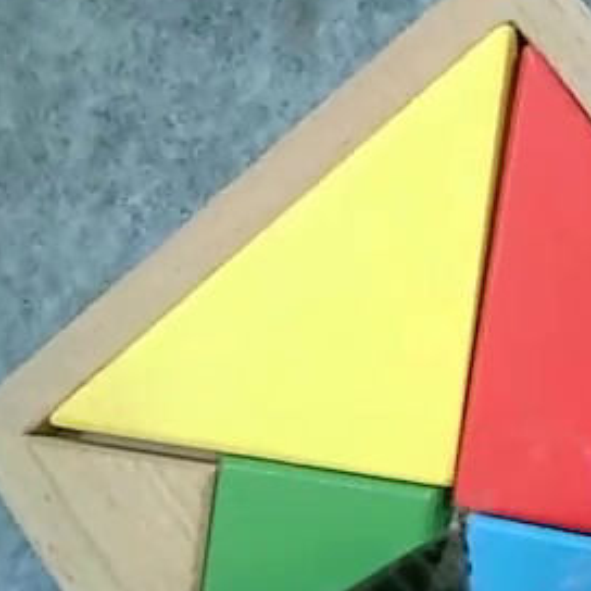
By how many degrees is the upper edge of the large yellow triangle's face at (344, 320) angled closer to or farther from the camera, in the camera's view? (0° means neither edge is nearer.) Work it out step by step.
Normal (right, down, forward): x=-0.43, y=-0.09, z=-0.90
Result: farther by 4°

